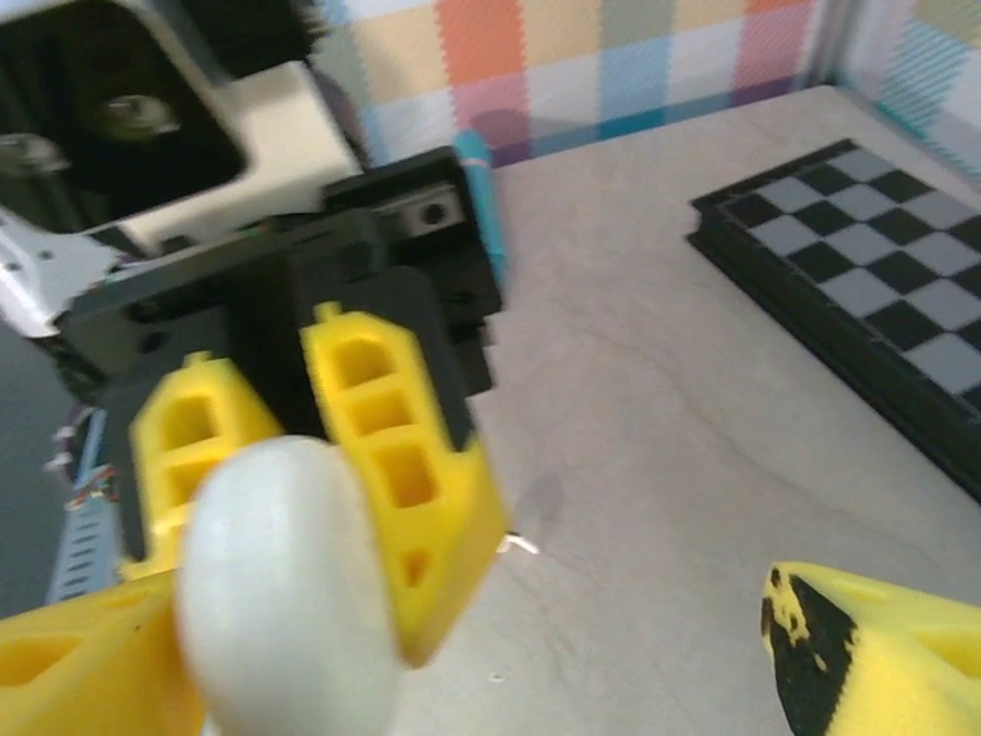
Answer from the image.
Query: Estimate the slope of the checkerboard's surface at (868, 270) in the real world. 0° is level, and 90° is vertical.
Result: 0 deg.
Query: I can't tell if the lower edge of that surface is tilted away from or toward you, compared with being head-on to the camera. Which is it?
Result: Toward.
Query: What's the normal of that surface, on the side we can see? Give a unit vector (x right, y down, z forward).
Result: (-0.13, -0.63, -0.77)
